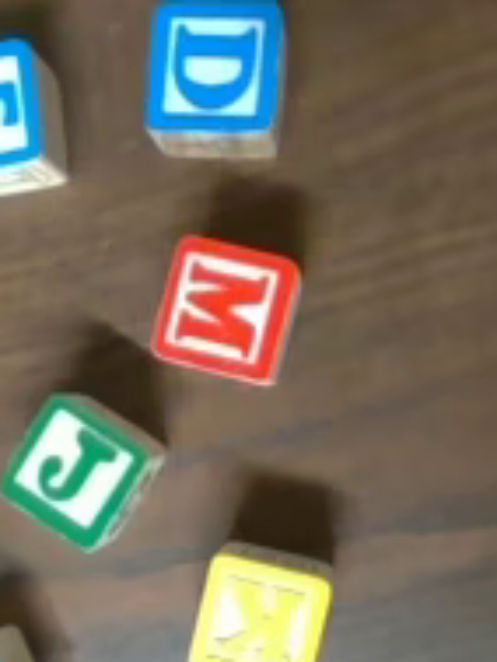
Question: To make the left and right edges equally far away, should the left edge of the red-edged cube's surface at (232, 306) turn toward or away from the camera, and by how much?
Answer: turn it 7° toward the camera

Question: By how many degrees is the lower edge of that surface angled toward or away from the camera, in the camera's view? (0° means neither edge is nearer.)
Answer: 5° toward

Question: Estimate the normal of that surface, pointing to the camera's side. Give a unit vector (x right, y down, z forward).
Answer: [-0.10, -0.06, -0.99]

